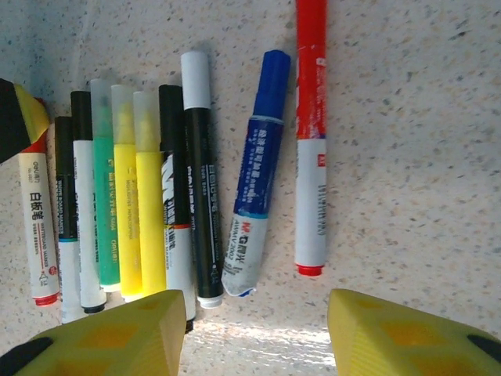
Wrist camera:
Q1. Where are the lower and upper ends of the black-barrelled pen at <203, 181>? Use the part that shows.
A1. <213, 307> and <193, 50>

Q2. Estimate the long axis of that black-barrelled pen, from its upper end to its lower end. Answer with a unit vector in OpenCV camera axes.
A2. x=0.07, y=1.00, z=0.04

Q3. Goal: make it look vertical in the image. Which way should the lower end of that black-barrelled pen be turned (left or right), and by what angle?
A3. Turn it 4° left

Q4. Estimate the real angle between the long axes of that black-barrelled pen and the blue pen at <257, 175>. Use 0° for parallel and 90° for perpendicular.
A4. 13°

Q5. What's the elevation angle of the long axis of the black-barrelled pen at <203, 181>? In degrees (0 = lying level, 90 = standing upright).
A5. 0°

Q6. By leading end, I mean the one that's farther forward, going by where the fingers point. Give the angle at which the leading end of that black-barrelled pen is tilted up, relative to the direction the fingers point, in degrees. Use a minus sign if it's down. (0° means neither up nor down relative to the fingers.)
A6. 67

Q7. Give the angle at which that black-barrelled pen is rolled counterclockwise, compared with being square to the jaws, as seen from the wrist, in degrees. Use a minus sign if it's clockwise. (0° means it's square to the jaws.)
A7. 4

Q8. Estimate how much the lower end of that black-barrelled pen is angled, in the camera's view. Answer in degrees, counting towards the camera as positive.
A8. 0

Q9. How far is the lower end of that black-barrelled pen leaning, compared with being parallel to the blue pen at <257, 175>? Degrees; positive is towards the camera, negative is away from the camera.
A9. 3

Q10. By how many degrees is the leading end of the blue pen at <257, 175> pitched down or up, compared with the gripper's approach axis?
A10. 68° up

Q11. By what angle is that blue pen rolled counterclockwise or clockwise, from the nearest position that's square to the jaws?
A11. 11° clockwise

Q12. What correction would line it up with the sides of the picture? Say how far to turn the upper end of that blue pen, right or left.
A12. Turn it 9° left

